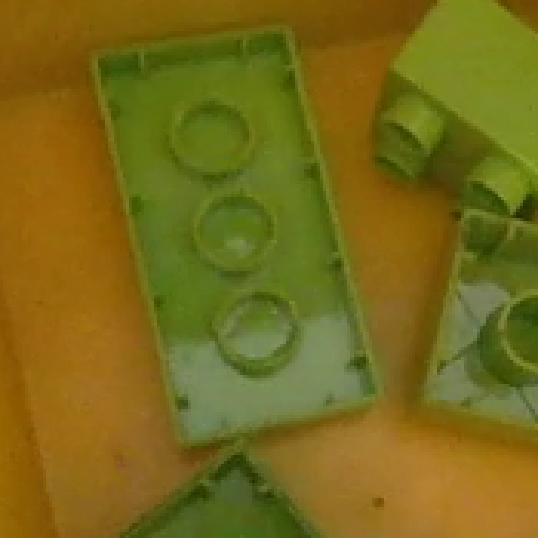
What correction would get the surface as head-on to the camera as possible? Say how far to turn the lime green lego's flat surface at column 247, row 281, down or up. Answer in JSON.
{"turn": "down", "degrees": 11}
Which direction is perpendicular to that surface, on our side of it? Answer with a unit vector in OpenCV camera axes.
[0.00, -0.19, -0.98]
